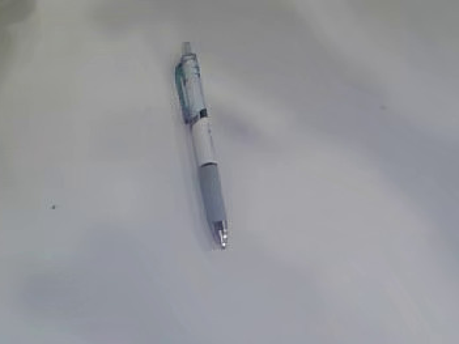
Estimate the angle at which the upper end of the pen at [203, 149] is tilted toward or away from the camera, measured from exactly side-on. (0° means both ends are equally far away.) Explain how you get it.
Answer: Ends: upper [181, 44]; lower [223, 248]
Axis, lower to upper (right, down, forward): x=-0.21, y=-0.87, z=0.45
Result: 30 deg away.
